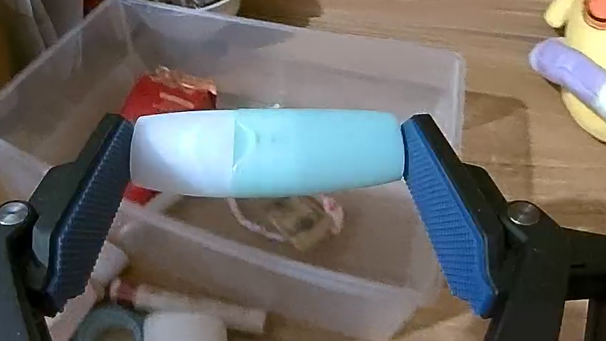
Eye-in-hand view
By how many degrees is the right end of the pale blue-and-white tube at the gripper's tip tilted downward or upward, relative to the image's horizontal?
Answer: 1 degree up
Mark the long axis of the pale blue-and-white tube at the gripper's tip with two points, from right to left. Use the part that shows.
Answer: (403, 149) and (131, 152)
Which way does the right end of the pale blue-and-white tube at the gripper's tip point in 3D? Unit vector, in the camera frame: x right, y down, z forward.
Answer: (0.99, -0.03, 0.13)
